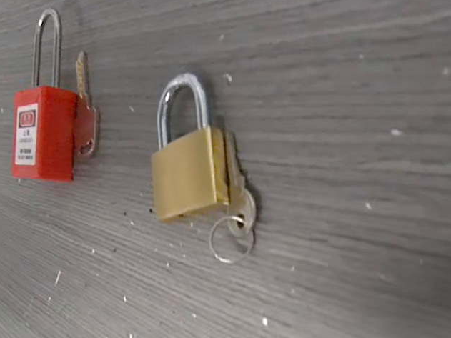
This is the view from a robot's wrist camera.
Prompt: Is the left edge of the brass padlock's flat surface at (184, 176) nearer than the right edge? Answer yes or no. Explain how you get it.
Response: Normal (right, down, forward): (-0.69, -0.11, -0.72)
Result: no

